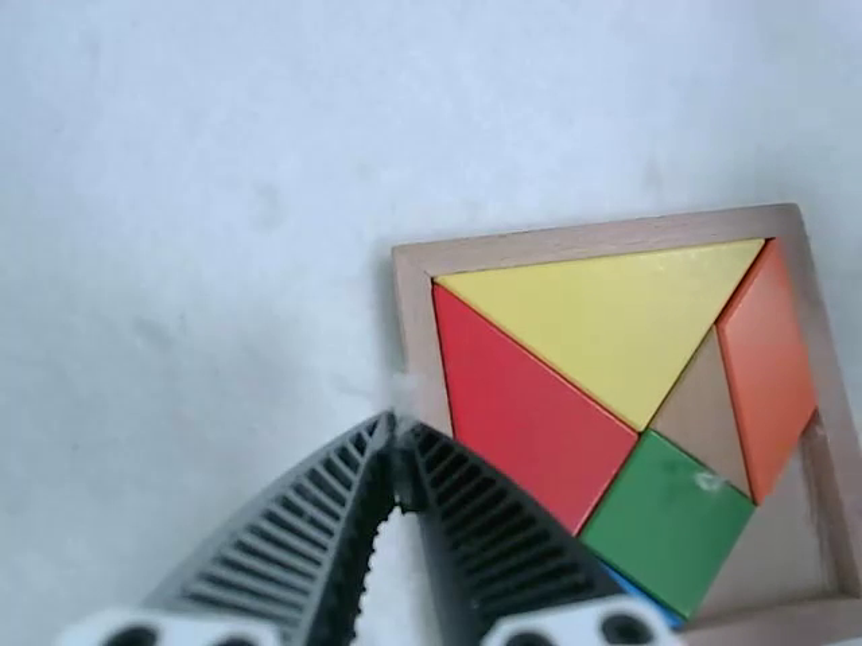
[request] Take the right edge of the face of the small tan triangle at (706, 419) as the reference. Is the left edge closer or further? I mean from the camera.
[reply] Closer
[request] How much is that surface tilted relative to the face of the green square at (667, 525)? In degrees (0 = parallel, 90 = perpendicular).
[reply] 1°
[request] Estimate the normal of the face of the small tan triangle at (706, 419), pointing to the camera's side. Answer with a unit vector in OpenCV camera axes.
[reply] x=0.10, y=-0.15, z=-0.98
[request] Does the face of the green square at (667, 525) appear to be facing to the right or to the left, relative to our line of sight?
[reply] Right
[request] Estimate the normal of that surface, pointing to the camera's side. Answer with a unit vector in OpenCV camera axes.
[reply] x=0.09, y=-0.13, z=-0.99
